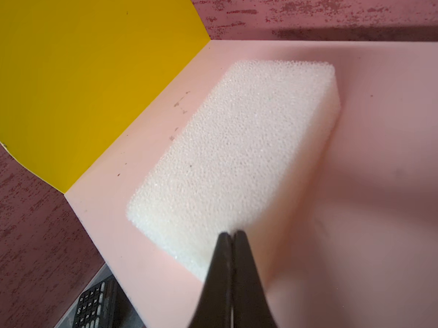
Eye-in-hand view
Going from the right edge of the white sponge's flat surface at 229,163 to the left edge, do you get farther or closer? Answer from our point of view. farther
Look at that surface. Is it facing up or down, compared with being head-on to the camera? up
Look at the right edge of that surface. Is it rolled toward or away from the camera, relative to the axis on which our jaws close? toward the camera
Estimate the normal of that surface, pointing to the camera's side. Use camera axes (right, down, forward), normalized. [-0.40, -0.51, -0.76]
